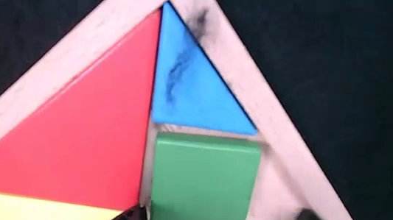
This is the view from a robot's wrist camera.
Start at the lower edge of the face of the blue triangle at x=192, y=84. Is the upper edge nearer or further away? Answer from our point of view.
nearer
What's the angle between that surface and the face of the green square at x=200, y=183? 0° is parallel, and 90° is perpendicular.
4°
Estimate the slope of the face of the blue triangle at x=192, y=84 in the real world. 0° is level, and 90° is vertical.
3°
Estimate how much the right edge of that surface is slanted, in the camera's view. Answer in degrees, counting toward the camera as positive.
-1
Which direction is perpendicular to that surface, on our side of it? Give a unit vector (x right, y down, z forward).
(0.03, 0.24, -0.97)
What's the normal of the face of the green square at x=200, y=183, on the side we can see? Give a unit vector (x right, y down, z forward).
(0.04, 0.30, -0.95)
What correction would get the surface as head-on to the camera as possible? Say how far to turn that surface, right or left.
turn it 3° left
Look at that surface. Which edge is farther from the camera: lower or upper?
lower
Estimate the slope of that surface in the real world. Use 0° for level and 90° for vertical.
1°
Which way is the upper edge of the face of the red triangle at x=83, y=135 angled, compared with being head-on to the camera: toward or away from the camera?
toward
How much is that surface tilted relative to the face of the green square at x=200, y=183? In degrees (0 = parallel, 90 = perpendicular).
0°
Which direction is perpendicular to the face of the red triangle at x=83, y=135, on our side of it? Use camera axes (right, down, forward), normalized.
(0.05, 0.30, -0.95)
